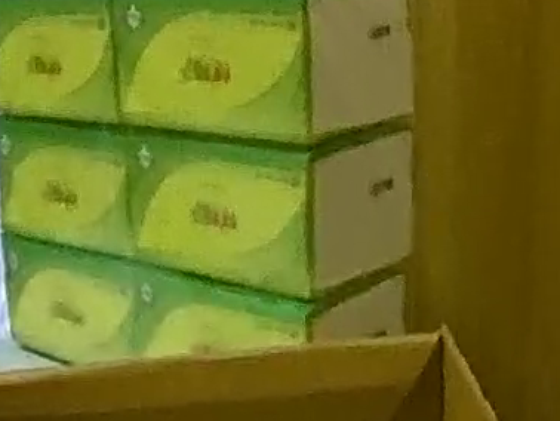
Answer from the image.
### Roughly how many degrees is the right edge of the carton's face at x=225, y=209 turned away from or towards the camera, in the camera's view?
towards by 42 degrees

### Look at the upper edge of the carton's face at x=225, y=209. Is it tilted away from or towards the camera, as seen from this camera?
towards

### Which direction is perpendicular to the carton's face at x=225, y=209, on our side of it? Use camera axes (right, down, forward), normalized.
x=-0.62, y=0.22, z=-0.75

